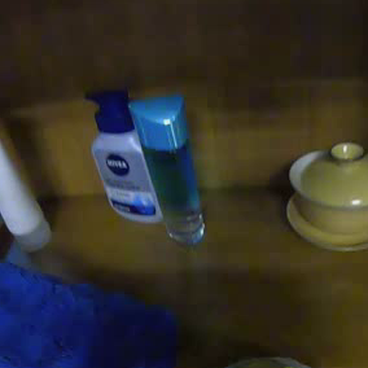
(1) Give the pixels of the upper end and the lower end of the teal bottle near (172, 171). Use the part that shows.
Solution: (156, 97) and (189, 245)
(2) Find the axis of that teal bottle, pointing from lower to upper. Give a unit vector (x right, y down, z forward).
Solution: [-0.14, -0.78, -0.61]
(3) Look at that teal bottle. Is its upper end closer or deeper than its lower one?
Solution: closer
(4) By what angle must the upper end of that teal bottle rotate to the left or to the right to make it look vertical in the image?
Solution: turn it right by 12°
